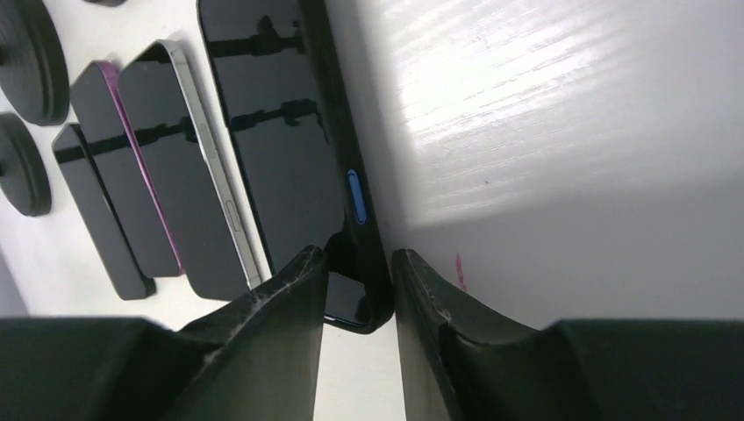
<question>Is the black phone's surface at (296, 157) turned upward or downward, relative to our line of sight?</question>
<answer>Downward.</answer>
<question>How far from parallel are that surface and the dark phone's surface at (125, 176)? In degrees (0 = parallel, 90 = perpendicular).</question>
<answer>4°.</answer>
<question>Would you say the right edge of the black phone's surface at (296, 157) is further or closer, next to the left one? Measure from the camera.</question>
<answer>Closer.</answer>
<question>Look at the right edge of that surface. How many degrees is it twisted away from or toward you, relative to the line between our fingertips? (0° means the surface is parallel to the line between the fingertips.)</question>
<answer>Toward me by 38°.</answer>
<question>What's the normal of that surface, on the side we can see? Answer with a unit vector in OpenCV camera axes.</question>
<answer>(-0.60, 0.28, -0.75)</answer>
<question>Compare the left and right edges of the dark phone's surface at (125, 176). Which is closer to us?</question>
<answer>The right edge.</answer>
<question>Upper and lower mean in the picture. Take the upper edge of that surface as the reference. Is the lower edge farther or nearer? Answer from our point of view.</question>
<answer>Farther.</answer>
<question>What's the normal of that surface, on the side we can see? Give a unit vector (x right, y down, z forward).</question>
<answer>(-0.55, 0.31, -0.77)</answer>
